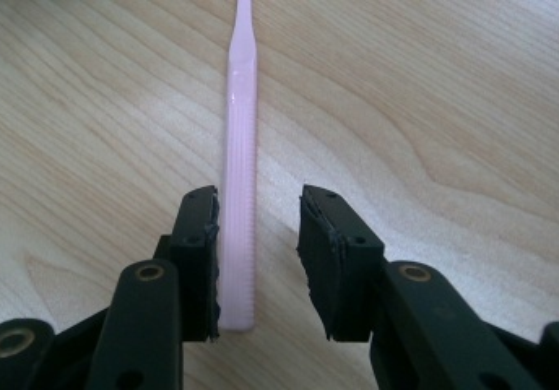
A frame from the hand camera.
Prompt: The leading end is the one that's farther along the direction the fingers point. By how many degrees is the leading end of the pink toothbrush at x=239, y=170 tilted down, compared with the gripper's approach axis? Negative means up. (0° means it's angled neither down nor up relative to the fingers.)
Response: -59

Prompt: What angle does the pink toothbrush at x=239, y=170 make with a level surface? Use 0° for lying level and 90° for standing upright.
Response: 2 degrees

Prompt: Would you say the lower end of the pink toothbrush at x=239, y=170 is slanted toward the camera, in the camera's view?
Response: yes

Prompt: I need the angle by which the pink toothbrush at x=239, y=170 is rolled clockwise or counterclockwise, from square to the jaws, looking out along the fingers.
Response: 2 degrees clockwise

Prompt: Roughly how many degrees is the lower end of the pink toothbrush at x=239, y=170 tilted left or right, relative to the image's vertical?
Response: 2 degrees left

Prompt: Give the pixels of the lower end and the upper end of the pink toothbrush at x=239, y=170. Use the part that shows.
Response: x=234, y=330 and x=244, y=0

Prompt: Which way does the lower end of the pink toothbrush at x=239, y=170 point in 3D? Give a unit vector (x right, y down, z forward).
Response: (0.00, 0.97, -0.23)

